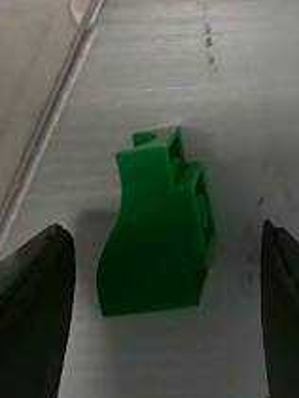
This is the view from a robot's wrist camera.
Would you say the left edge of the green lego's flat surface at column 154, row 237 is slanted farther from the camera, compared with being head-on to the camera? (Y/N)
Y
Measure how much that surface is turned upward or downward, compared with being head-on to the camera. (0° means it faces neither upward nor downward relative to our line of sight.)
16° down.
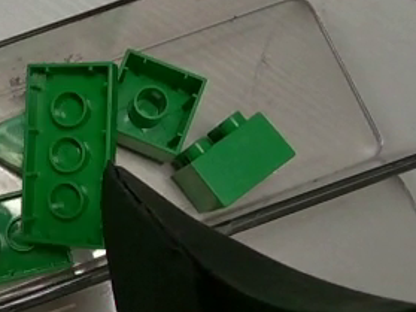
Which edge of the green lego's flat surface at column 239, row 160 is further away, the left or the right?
Right.
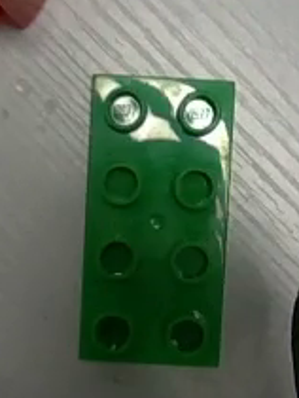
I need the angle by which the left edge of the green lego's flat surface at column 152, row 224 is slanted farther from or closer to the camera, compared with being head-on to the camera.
0°.
